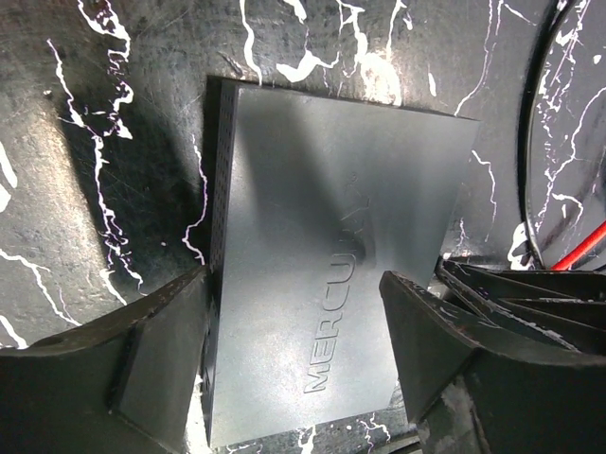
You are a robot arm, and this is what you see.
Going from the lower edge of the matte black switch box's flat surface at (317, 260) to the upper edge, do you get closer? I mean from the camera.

yes

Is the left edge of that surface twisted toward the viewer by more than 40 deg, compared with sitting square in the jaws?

no

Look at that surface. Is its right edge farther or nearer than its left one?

farther

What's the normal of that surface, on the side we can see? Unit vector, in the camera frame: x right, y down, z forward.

[0.36, 0.41, -0.84]

